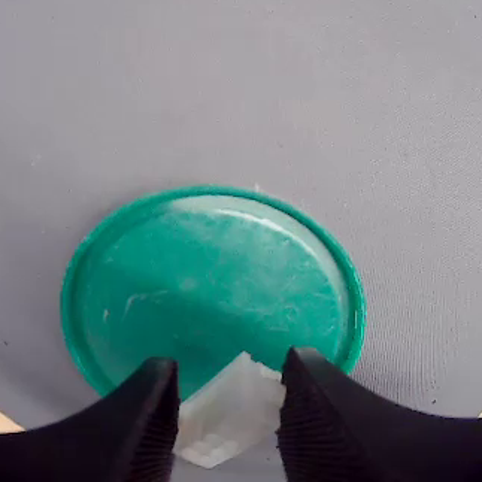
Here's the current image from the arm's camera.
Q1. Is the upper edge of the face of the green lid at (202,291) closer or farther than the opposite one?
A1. Closer

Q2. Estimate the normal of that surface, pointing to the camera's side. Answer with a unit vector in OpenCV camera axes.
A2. (0.03, 0.17, -0.98)

